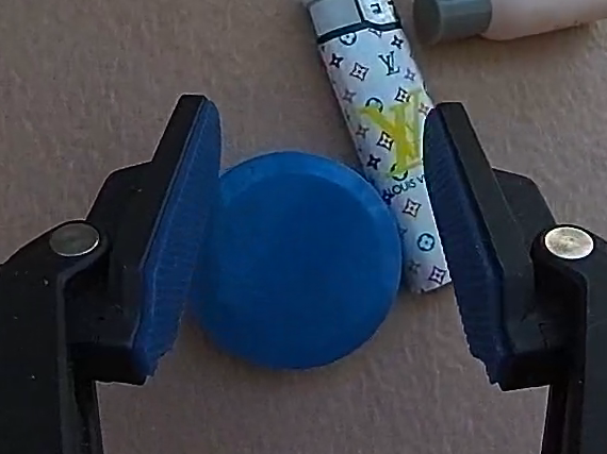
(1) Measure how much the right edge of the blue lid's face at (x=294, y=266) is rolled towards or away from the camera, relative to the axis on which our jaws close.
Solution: 18 degrees away
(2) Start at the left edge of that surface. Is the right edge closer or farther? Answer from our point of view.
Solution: Farther
